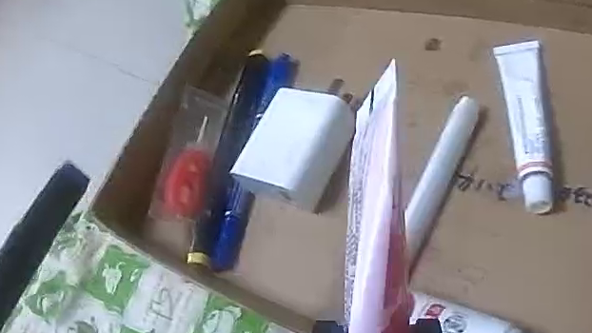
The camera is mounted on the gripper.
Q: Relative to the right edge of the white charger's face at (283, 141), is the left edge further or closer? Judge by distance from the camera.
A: further
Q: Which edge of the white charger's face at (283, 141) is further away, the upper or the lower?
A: upper
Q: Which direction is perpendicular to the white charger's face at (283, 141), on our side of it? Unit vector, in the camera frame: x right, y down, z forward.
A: [-0.46, -0.50, -0.73]
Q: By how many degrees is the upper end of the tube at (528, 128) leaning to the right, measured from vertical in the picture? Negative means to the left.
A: -9
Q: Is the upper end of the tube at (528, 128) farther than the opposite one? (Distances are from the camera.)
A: yes
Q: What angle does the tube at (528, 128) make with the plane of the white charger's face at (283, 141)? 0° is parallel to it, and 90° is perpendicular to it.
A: 6°
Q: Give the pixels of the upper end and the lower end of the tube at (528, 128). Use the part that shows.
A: (513, 43) and (541, 214)
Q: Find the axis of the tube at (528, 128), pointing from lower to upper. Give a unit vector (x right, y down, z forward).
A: [0.12, -0.79, 0.60]
